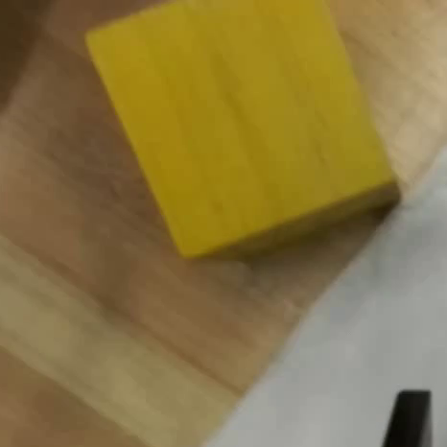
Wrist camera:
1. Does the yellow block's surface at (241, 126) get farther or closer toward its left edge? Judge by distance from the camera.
Farther
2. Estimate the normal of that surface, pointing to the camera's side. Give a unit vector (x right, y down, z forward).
x=-0.26, y=-0.04, z=-0.97
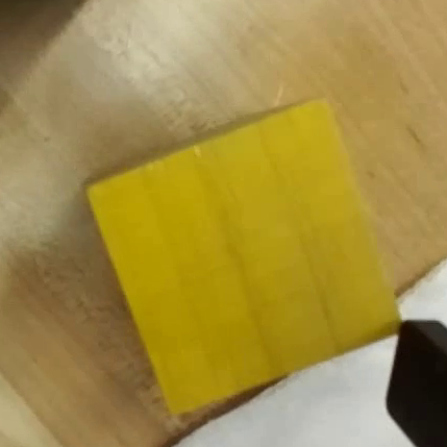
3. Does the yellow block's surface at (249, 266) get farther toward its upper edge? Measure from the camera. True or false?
False
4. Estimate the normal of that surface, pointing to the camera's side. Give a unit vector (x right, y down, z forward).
x=0.10, y=0.09, z=-0.99
